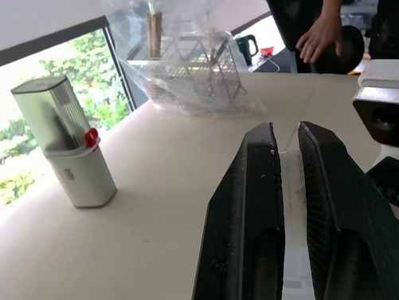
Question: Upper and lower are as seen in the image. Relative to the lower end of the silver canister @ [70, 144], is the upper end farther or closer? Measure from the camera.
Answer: closer

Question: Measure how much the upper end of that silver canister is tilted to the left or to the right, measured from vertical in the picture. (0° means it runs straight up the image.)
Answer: left by 26 deg

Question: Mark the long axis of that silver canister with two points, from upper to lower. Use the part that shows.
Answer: [37, 78] and [101, 206]

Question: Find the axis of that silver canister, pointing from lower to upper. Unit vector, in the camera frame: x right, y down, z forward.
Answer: (-0.29, -0.86, -0.43)

